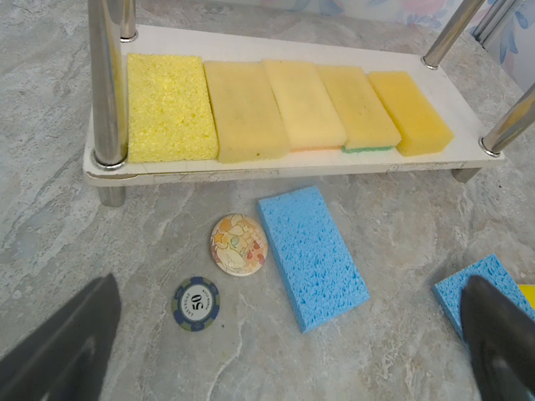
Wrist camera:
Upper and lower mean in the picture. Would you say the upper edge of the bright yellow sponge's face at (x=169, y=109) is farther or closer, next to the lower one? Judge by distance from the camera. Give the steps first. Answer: Normal (right, down, forward): x=0.26, y=-0.50, z=-0.83
Result: farther
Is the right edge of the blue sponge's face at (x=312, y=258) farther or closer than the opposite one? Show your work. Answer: Normal (right, down, forward): x=0.26, y=-0.49, z=-0.83
Result: farther
